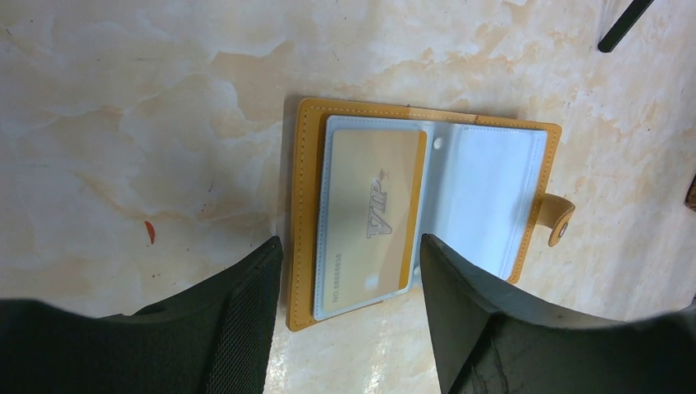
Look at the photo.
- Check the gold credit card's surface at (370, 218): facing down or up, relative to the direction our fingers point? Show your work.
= Normal (right, down, forward): [0.51, 0.26, -0.82]
Fingers: [0.01, -0.76, 0.65]
Result: up
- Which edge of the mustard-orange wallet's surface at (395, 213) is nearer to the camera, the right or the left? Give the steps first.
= Normal (right, down, forward): [0.48, 0.27, -0.84]
Result: left
